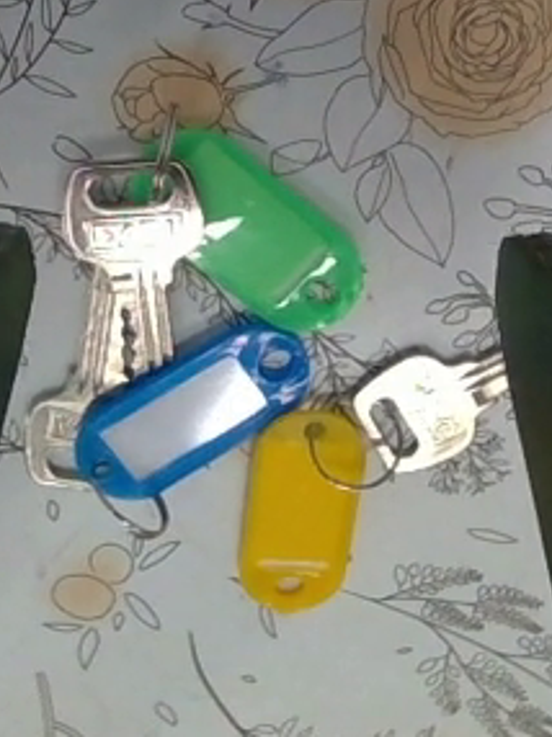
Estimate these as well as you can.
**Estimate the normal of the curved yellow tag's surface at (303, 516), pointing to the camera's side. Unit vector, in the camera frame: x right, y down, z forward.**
x=0.07, y=0.53, z=-0.85

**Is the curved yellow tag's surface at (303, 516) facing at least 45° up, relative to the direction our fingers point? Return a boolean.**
false

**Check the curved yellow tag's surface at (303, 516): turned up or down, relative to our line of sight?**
down

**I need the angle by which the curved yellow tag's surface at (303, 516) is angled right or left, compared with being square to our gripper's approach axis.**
right by 5°

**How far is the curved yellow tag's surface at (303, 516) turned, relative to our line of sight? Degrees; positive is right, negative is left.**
7

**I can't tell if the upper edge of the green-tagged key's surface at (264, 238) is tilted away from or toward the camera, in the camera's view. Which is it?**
toward

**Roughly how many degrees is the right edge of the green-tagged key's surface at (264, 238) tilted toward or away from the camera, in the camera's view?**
away by 2°

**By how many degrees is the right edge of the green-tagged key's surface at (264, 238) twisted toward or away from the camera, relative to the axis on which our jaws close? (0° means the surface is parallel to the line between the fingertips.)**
away by 3°

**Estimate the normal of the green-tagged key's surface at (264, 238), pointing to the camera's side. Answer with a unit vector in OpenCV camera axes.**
x=0.05, y=0.47, z=-0.88

